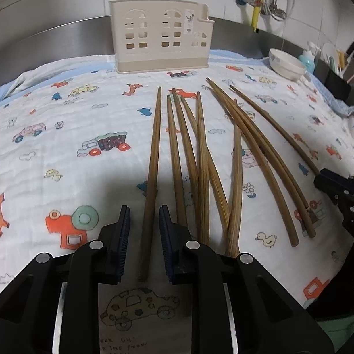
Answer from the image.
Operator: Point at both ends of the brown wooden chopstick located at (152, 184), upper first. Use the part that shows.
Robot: (159, 86) and (142, 281)
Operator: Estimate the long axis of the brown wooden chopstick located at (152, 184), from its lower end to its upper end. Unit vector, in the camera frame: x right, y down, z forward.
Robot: [-0.01, -0.83, 0.56]
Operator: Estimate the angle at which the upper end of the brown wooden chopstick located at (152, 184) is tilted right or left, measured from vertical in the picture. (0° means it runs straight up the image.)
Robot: 5 degrees right.
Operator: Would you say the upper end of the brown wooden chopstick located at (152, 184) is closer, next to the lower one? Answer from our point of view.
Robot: No.
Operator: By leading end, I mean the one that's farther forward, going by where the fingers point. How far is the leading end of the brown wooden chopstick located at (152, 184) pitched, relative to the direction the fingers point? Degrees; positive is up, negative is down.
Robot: 37
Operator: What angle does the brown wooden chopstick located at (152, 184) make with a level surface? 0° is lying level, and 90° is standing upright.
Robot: 0 degrees.
